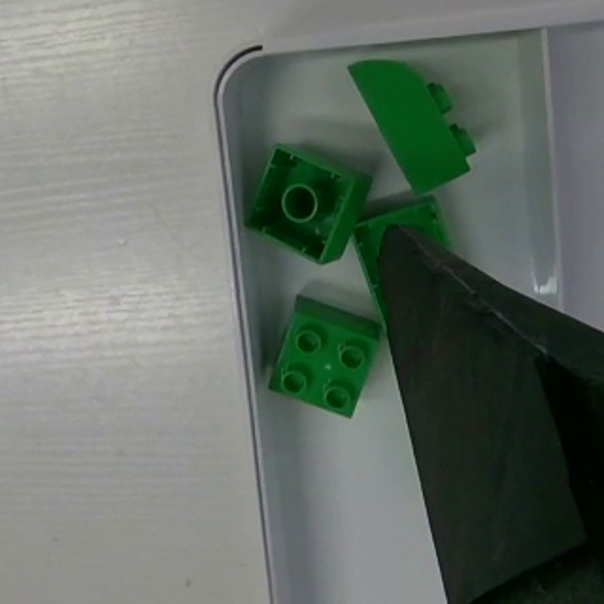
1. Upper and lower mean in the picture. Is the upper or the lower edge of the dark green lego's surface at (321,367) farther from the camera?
Lower.
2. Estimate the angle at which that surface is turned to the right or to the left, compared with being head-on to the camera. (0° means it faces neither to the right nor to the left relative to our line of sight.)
3 degrees right.
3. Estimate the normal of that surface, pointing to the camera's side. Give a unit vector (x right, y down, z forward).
(0.02, 0.31, -0.95)
